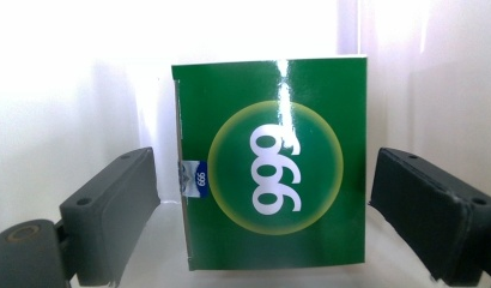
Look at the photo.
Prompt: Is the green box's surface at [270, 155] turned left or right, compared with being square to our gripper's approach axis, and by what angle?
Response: 1 deg left

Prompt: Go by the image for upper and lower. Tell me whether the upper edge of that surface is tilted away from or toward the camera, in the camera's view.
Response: Toward

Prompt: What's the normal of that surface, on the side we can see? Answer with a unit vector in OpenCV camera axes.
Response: [0.00, 0.12, -0.99]

